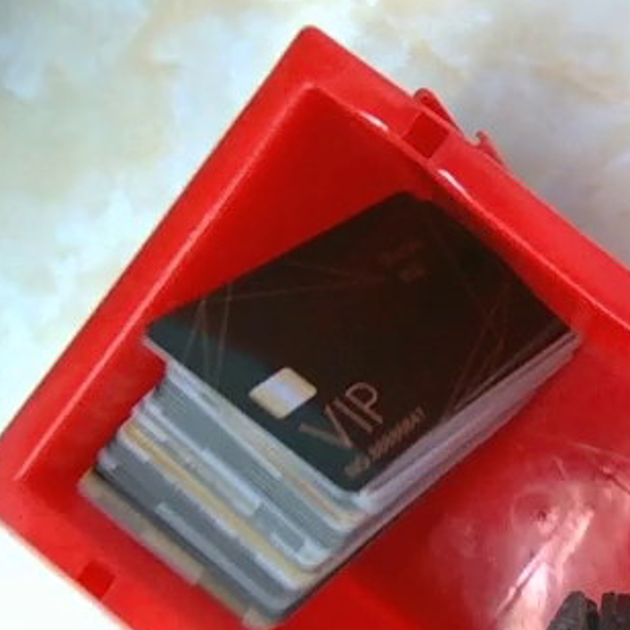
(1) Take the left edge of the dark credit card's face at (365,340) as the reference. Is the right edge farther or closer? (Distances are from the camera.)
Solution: farther
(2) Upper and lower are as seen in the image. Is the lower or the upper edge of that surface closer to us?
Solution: lower
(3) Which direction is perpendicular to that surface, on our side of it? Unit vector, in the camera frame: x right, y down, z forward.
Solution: [0.19, -0.62, -0.76]
